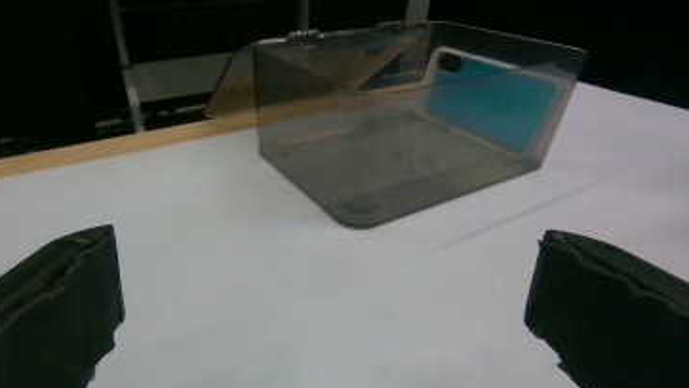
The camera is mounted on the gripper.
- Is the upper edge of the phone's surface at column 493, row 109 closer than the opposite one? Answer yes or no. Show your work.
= Normal (right, down, forward): [0.59, 0.44, -0.68]
Result: yes
